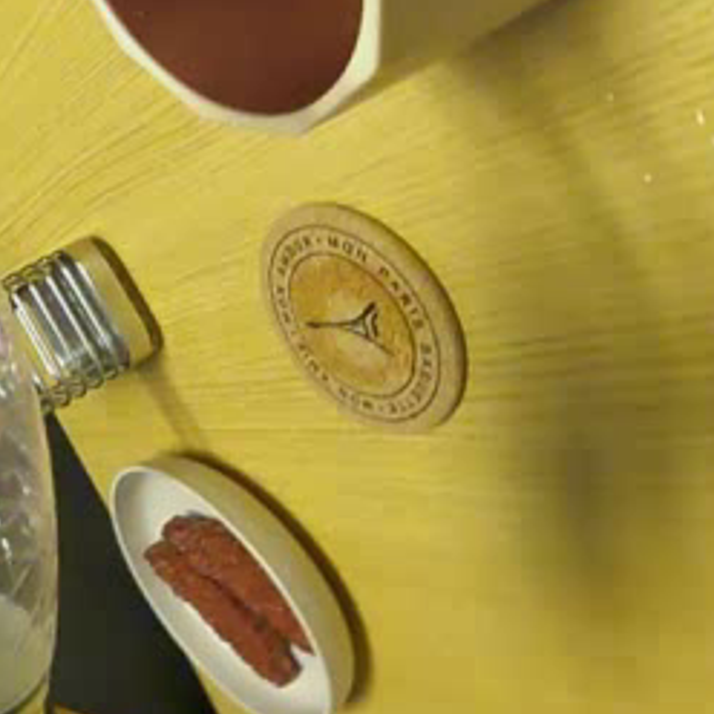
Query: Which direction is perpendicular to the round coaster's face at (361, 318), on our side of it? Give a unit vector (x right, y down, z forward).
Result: (-0.66, 0.43, -0.61)
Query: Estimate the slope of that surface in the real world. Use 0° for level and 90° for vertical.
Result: 1°.
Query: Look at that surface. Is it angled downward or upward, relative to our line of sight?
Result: Down.
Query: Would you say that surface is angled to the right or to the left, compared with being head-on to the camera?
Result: Left.
